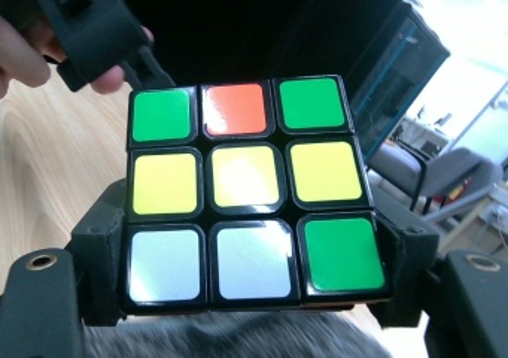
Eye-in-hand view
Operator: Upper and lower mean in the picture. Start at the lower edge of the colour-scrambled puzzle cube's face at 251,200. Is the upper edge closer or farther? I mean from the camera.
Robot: Farther.
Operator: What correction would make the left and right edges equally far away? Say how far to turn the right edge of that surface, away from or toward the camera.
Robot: Turn it 2 degrees toward the camera.
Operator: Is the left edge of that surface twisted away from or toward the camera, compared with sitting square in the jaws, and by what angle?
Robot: 5 degrees away from the camera.
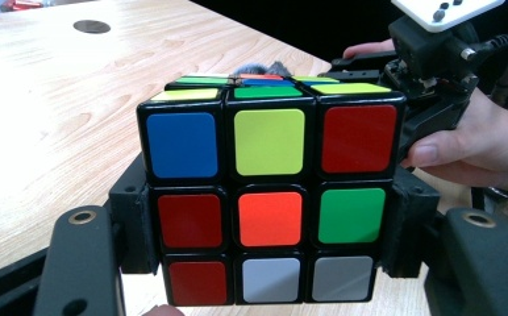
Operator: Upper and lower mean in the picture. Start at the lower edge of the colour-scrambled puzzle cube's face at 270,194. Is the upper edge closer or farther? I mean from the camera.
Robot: Closer.
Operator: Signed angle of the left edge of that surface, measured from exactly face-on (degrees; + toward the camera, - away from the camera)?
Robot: 7
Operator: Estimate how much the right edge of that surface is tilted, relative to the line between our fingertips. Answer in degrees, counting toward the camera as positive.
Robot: 2
